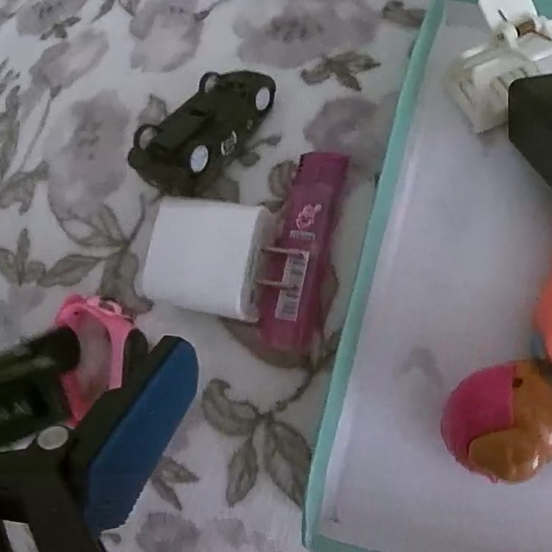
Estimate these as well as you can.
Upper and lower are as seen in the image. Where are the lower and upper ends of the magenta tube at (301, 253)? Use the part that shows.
(280, 356) and (325, 150)

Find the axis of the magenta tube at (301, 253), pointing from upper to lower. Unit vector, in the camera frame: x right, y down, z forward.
(-0.22, 0.96, -0.15)

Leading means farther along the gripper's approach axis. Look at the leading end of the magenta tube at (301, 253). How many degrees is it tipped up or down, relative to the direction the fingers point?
up by 55 degrees

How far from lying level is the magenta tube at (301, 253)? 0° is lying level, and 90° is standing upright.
1 degree

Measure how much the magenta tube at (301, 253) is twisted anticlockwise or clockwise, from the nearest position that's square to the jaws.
clockwise by 11 degrees

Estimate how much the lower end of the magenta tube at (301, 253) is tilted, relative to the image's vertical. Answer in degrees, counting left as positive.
12

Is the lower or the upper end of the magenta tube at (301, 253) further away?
the upper end

